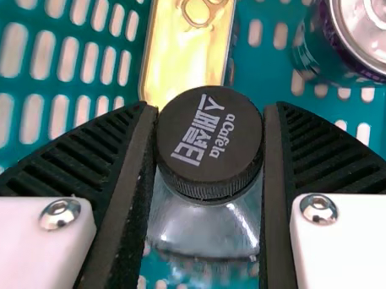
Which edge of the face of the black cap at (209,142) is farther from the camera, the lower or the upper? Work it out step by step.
Normal (right, down, forward): [-0.12, -0.43, -0.89]
Result: Upper.
